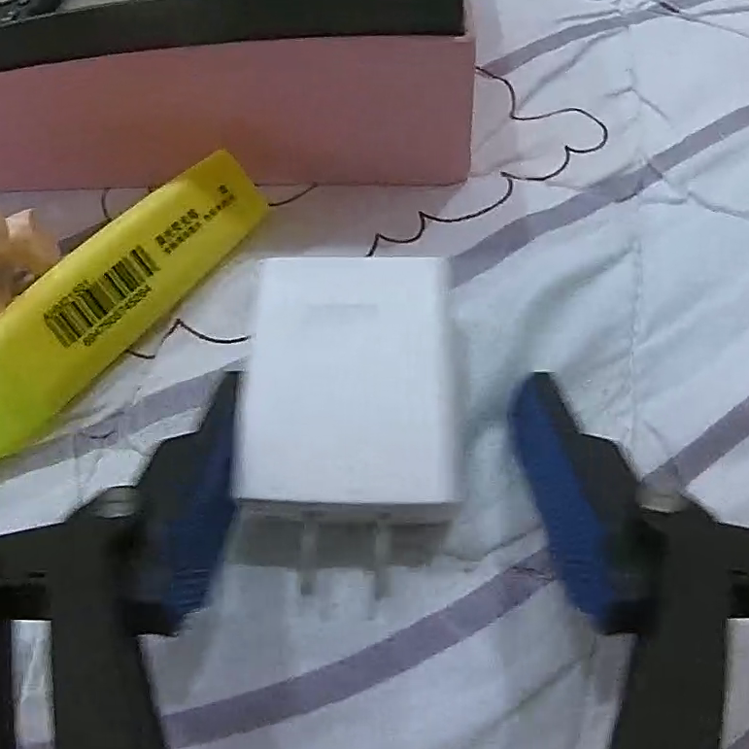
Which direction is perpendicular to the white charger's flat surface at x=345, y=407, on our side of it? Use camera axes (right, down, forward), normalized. x=-0.05, y=-0.37, z=-0.93
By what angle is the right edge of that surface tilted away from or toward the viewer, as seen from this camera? 5 deg toward
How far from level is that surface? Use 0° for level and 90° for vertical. 3 deg
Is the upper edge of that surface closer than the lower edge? no
